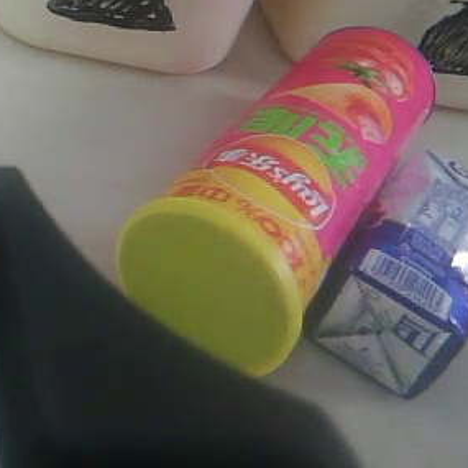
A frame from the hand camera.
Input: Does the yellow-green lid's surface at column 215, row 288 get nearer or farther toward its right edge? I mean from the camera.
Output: Nearer
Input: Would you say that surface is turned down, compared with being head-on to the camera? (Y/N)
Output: Y
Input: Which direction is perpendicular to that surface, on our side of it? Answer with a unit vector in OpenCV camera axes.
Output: [-0.39, 0.51, -0.76]
